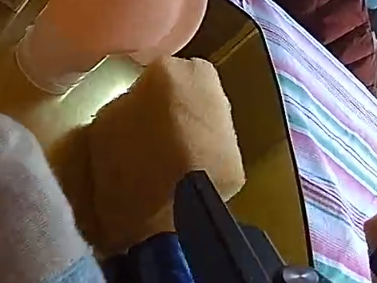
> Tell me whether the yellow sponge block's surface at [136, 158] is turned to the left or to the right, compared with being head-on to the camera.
left
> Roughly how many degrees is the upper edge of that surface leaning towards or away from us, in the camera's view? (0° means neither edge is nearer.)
4 deg away
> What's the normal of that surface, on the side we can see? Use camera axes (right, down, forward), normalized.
[-0.63, -0.07, -0.77]
